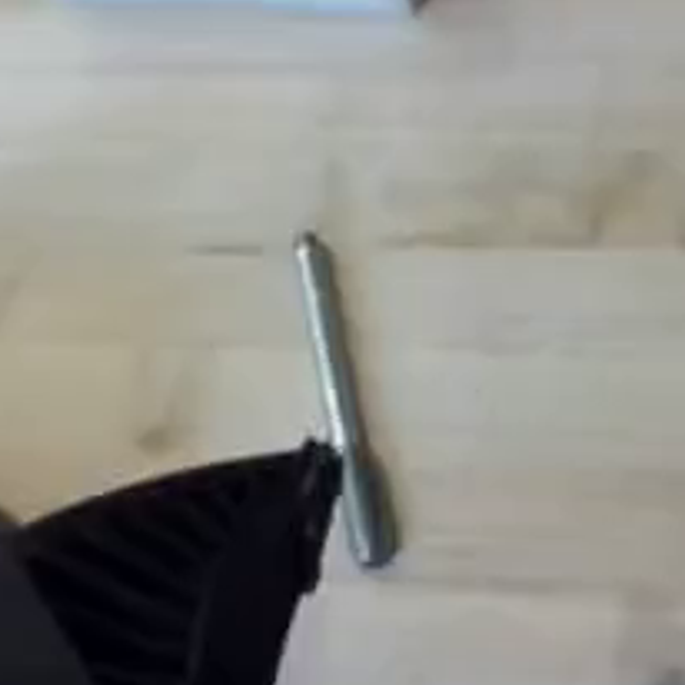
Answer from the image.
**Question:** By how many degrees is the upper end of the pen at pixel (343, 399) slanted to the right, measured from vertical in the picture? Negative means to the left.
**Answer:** -13

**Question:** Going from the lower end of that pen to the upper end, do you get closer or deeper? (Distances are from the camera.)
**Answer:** Deeper.

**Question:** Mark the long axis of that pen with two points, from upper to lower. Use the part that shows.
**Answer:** (306, 230) and (381, 566)

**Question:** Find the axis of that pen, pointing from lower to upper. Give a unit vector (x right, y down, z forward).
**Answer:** [-0.18, -0.82, 0.54]

